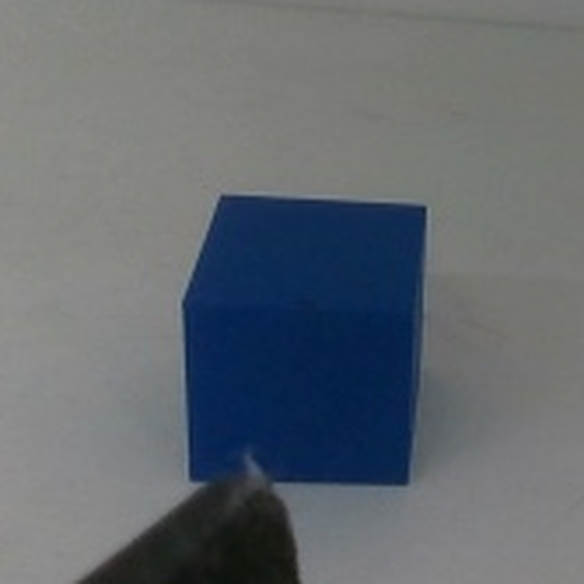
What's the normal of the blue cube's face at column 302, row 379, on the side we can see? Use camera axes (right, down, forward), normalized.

(-0.13, 0.53, -0.84)

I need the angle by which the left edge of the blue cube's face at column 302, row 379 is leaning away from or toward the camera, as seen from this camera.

Away by 8 deg.

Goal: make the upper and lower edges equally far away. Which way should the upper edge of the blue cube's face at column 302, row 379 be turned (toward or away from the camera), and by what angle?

Turn it away from the camera by 36 deg.

